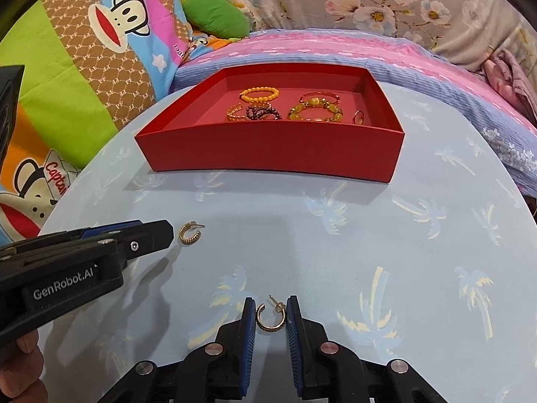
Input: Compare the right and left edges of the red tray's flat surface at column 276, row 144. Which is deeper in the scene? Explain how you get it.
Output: Normal (right, down, forward): [-0.22, 0.73, -0.65]
Result: the left edge
